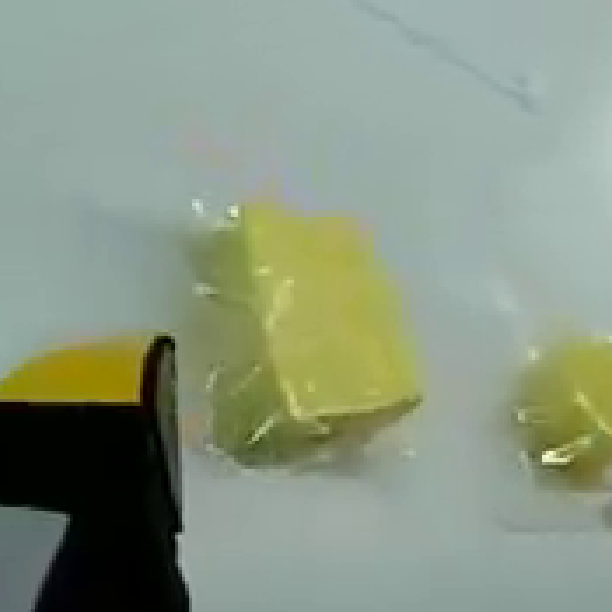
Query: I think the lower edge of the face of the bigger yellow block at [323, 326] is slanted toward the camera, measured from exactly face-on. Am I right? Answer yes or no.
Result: Yes.
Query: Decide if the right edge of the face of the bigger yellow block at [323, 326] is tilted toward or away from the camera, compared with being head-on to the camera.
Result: Away from the camera.
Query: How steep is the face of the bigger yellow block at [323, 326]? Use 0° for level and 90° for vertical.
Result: 1°.
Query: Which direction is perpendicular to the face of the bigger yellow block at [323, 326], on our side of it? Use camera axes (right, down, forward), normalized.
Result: [0.58, -0.41, -0.70]
